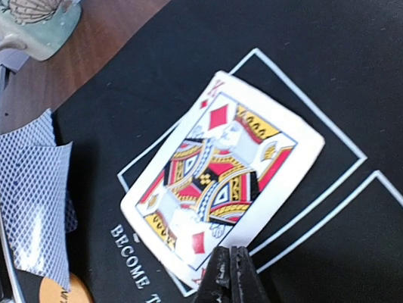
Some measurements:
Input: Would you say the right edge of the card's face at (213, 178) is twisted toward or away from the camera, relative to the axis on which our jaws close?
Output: toward
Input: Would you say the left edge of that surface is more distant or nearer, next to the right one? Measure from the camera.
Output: more distant
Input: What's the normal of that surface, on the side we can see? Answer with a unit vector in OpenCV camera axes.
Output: [-0.42, -0.19, -0.89]
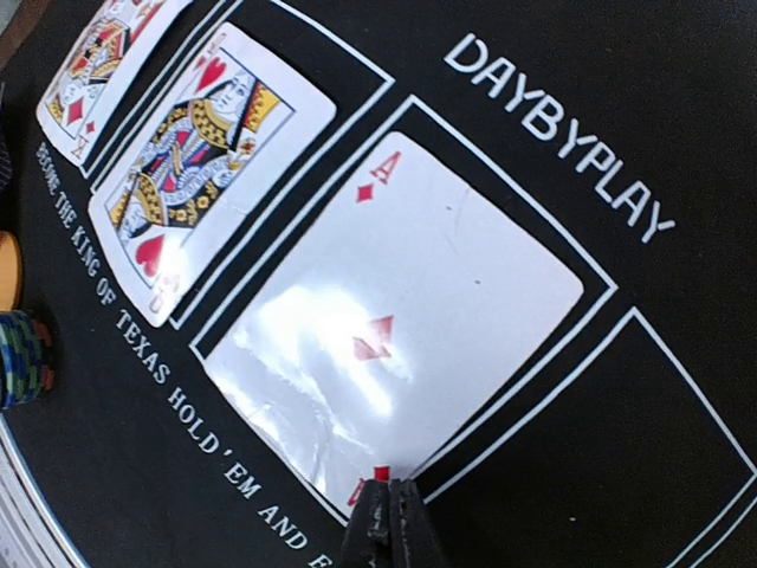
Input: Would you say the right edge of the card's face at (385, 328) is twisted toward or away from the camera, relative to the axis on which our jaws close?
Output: toward
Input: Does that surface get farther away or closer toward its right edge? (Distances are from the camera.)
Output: closer
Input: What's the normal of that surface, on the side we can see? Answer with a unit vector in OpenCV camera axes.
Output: [-0.23, -0.01, -0.97]
